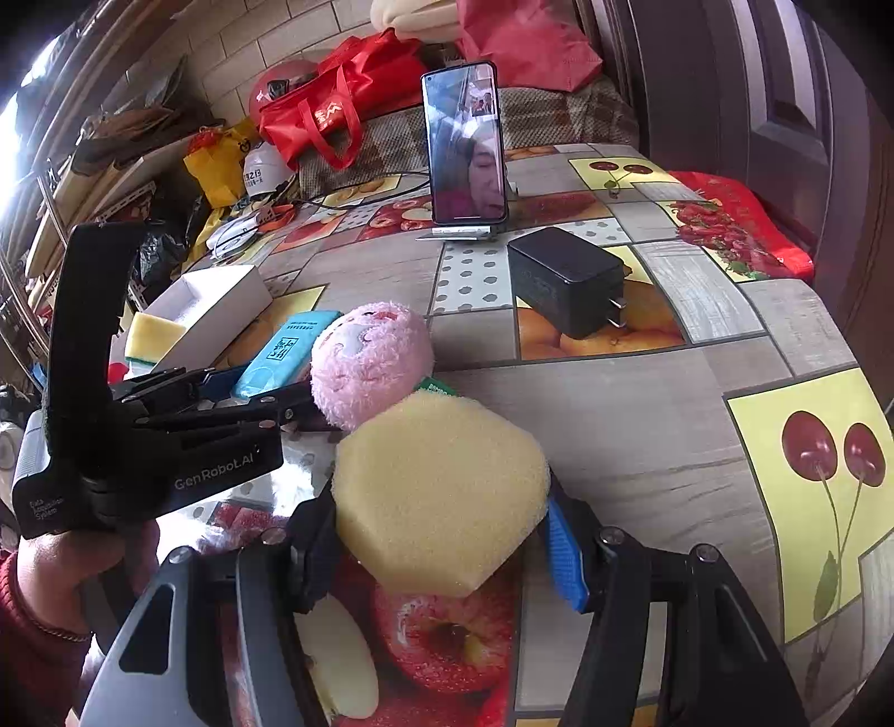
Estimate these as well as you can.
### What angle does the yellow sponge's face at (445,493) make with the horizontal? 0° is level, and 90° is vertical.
19 degrees.

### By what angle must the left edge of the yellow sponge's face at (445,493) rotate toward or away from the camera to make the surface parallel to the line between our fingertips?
Turn it 5 degrees away from the camera.

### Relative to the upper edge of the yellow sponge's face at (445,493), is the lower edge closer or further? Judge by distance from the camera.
Closer.

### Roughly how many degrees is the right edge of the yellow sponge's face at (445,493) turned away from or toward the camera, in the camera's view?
6 degrees away from the camera.

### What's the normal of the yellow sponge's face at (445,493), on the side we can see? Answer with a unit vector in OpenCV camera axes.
[0.10, -0.66, -0.74]

